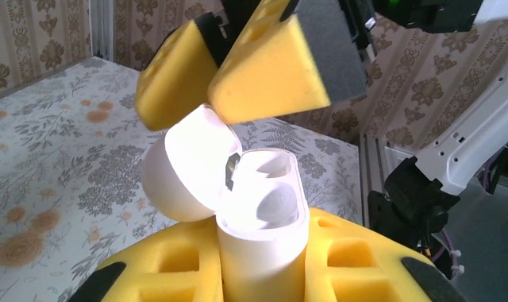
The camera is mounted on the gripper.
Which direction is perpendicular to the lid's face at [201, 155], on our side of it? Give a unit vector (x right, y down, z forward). (0.78, -0.57, -0.27)
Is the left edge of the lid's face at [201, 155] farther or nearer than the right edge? nearer
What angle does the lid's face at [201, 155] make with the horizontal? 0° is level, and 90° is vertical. 40 deg
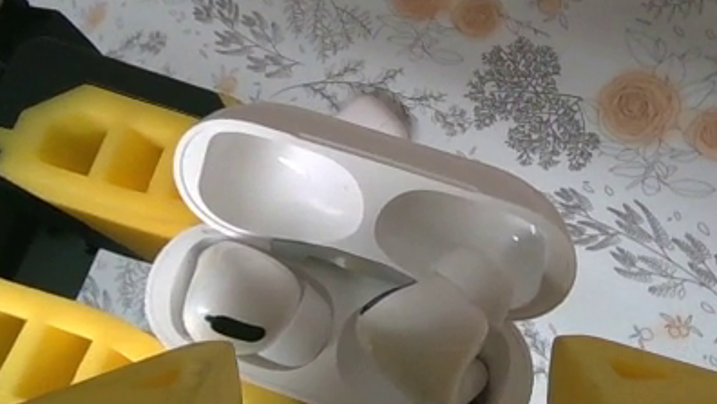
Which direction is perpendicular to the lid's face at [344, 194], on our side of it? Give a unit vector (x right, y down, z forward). (-0.23, 0.58, -0.78)
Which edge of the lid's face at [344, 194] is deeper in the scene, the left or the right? left
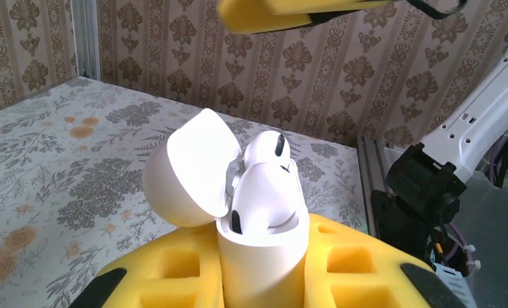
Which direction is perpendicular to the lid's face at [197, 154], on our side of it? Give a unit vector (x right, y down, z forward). (0.71, -0.51, -0.48)
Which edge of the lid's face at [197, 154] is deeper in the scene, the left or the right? right
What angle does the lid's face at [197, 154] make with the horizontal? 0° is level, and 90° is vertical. 36 deg
